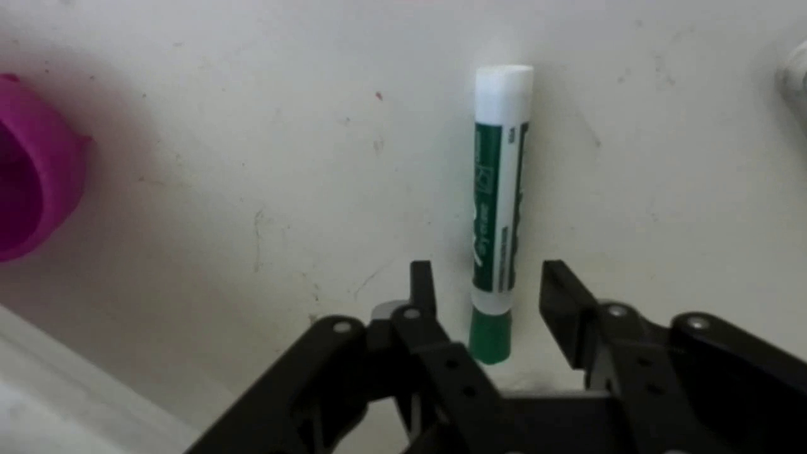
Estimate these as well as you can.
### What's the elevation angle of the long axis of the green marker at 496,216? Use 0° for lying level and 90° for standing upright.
1 degree

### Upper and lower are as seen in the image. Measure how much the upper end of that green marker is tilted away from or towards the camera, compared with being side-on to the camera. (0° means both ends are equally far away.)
28 degrees towards the camera

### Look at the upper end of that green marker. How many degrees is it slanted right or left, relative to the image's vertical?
3 degrees right

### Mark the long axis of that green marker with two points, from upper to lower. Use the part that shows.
505,65 and 487,364

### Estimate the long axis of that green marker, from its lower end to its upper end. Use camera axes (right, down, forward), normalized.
(-0.04, -0.89, -0.45)

